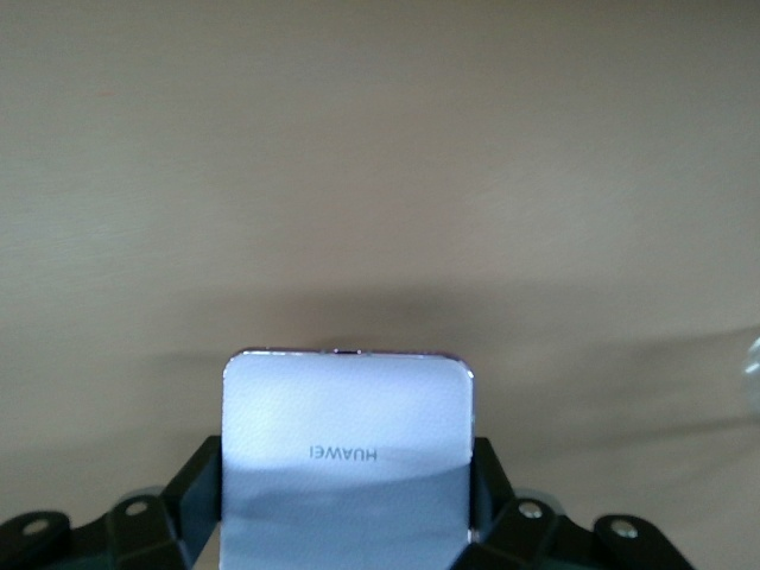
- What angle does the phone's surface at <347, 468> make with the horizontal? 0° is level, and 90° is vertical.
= 15 degrees
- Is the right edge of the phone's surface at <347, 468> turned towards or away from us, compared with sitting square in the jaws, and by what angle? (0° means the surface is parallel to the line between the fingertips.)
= Towards by 2 degrees
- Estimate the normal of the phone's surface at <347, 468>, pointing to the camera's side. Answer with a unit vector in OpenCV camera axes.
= x=-0.04, y=-0.08, z=-1.00
